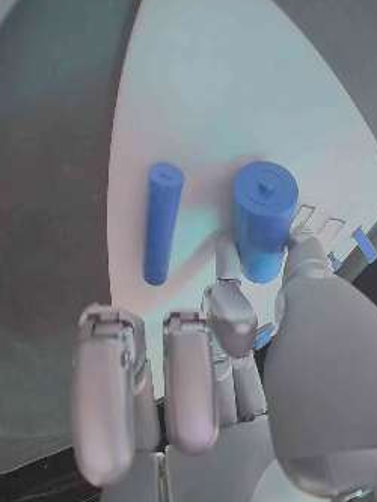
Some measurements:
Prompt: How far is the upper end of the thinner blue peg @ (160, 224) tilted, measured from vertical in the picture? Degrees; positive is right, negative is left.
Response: 5

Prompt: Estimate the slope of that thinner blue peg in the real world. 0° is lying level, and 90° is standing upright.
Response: 1 deg

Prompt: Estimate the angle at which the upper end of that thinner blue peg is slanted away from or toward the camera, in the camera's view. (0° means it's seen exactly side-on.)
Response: Toward by 40 deg

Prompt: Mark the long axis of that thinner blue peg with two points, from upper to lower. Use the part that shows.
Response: (167, 163) and (156, 285)

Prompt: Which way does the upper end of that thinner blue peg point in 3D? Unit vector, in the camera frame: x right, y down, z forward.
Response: x=0.16, y=-0.72, z=-0.67

